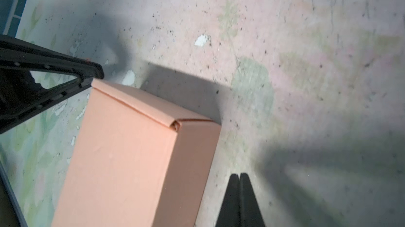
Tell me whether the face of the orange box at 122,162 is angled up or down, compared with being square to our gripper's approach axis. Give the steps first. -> Normal (right, down, forward): [-0.60, 0.00, -0.80]
Fingers: [0.16, -0.57, 0.80]
Result: up
